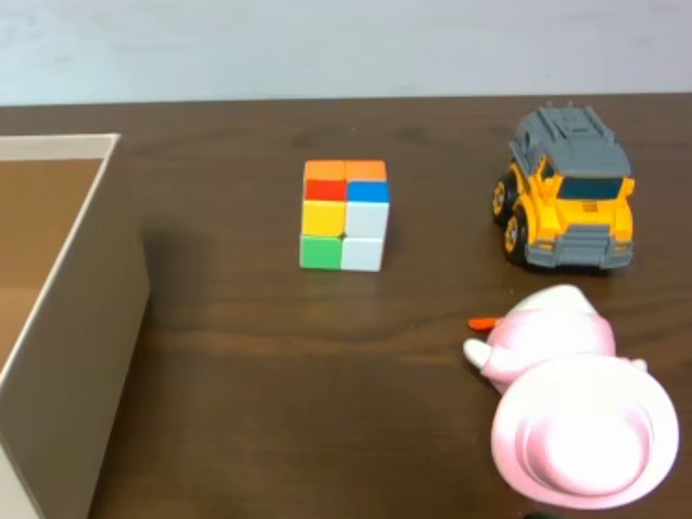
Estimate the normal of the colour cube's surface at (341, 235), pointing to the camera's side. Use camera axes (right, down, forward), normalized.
[-0.01, 0.59, -0.81]
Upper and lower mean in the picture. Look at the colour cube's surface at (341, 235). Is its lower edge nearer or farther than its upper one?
farther
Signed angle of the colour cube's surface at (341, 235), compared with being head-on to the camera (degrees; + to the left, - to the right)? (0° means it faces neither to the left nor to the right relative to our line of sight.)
1
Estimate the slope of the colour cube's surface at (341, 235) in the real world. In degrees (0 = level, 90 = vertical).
90°
